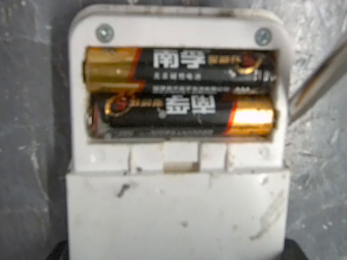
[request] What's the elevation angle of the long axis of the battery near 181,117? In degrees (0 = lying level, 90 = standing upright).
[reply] 1°
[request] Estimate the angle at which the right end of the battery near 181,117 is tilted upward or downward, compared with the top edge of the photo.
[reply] up by 1°
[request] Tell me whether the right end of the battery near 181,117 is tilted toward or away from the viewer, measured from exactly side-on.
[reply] away
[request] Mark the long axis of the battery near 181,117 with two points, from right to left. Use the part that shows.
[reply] 275,115 and 88,119
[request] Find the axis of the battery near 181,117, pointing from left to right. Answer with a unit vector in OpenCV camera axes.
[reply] x=0.99, y=-0.02, z=0.11
